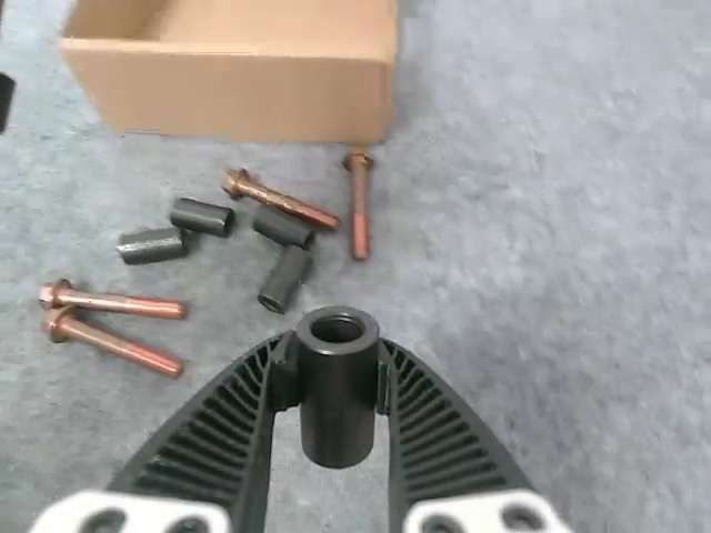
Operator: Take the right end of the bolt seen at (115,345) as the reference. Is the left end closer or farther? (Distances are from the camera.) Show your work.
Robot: Ends: left (43,317); right (182,370)
Axis, right to left (right, down, forward): (-0.94, -0.33, 0.12)
Result: farther
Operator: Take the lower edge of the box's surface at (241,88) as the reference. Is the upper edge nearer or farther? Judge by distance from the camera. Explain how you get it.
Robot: Normal (right, down, forward): (-0.07, 0.87, -0.49)
Result: nearer
